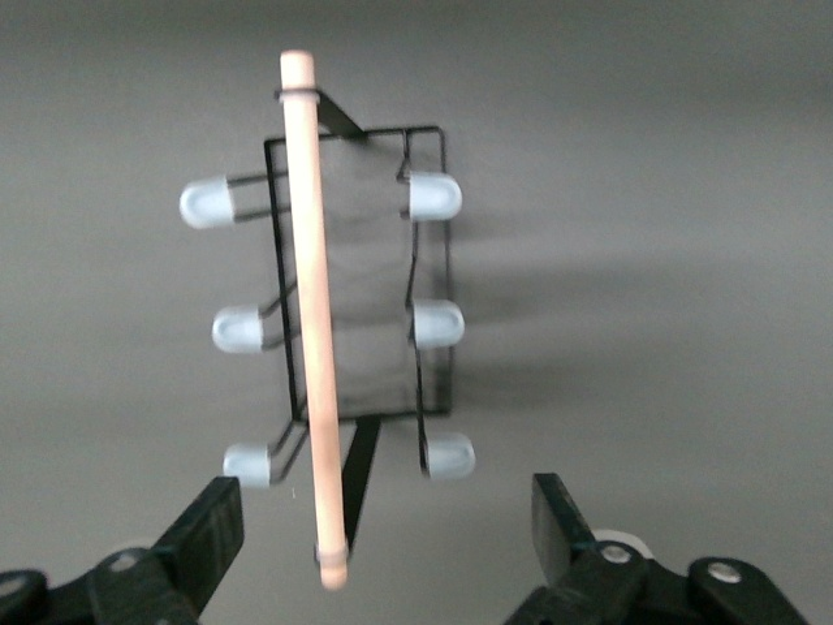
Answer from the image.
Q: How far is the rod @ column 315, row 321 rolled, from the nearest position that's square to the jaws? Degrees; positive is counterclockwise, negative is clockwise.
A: 0
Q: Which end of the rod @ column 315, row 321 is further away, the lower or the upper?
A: the lower end
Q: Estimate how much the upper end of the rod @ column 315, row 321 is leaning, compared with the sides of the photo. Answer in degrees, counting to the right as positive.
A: -4
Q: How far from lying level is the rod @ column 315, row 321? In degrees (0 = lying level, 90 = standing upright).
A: 1°
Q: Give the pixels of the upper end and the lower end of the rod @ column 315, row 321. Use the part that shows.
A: column 296, row 50 and column 336, row 589
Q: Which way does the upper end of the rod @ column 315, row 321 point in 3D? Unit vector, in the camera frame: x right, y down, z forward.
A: [-0.03, -0.98, -0.21]
